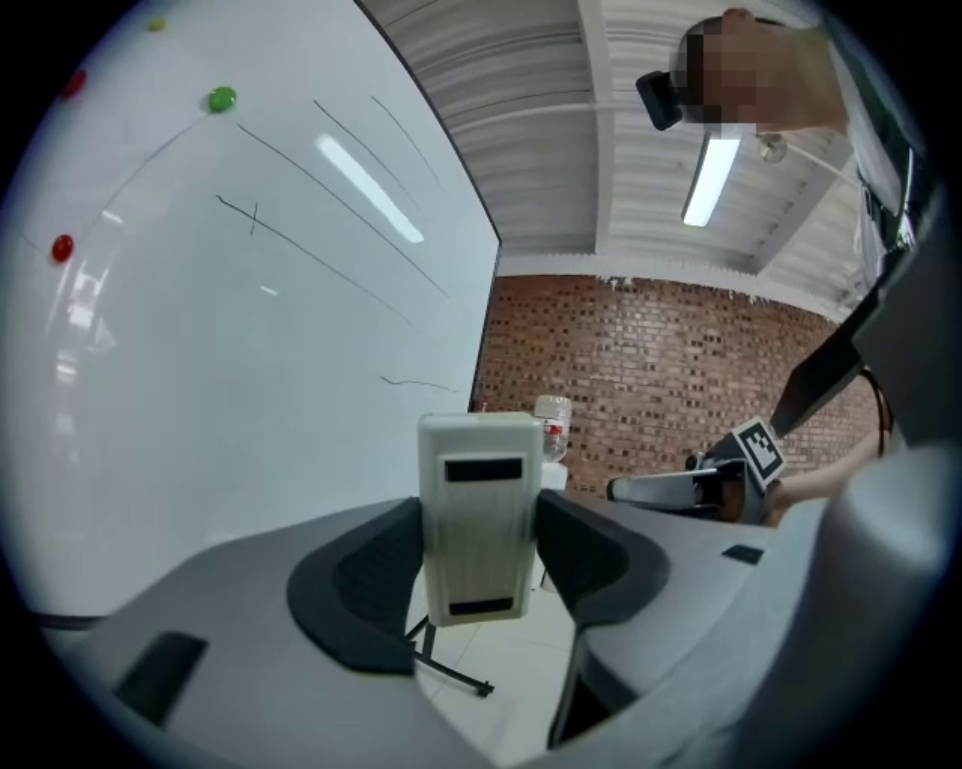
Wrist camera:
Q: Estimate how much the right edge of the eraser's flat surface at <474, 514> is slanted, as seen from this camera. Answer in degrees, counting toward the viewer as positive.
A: -1
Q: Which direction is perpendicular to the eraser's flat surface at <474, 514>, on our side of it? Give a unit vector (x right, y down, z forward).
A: [0.05, -0.09, -0.99]
